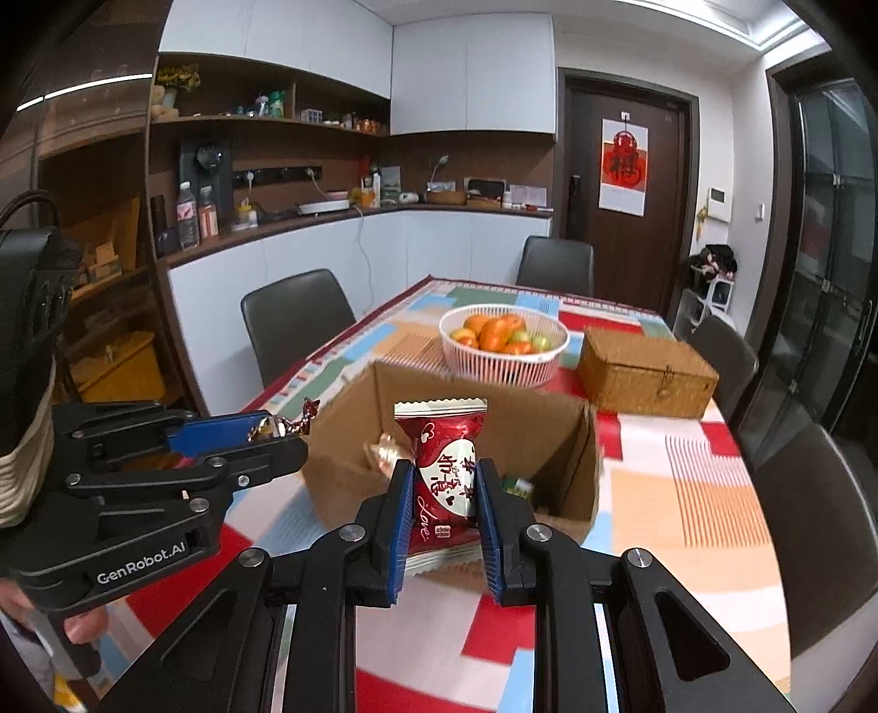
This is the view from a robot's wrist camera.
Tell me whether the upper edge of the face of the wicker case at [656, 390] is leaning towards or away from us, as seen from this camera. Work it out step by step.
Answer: Normal (right, down, forward): x=-0.17, y=0.42, z=-0.89
Result: Towards
